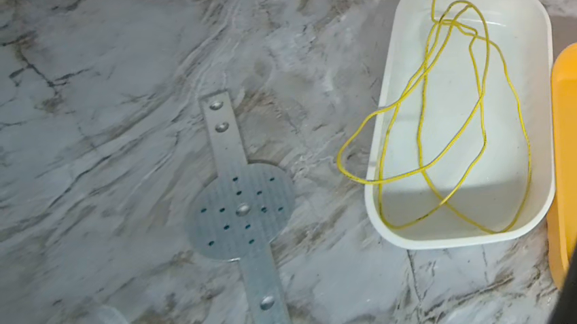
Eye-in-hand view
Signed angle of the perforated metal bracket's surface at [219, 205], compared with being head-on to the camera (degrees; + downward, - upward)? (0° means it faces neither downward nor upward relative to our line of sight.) -13
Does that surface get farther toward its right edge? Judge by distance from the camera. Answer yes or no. no
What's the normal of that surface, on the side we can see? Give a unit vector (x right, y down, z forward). x=-0.07, y=-0.26, z=-0.96
